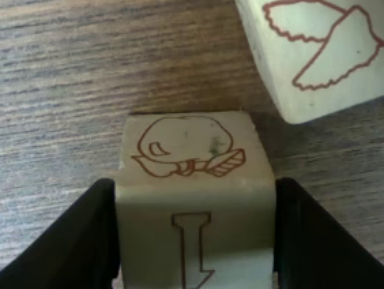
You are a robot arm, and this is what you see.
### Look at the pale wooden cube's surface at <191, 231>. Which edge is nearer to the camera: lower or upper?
Upper

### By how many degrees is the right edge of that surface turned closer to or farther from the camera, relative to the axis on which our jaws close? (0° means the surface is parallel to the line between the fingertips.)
2 degrees farther

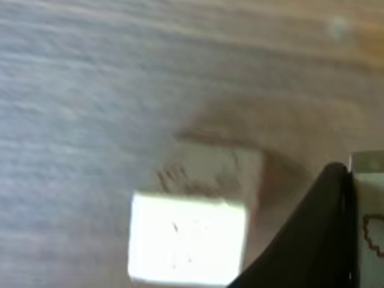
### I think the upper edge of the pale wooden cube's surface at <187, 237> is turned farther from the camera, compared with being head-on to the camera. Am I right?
Nope

